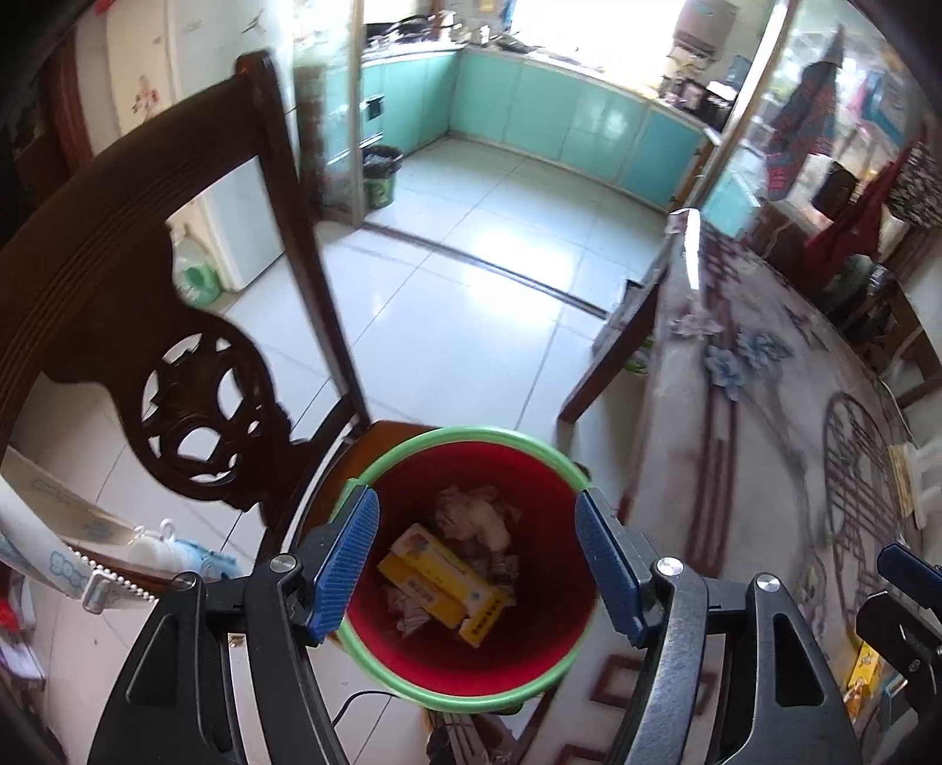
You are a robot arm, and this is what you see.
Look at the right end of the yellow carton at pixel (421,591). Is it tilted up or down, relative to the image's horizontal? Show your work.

Ends: right (461,621); left (383,559)
Result: Down.

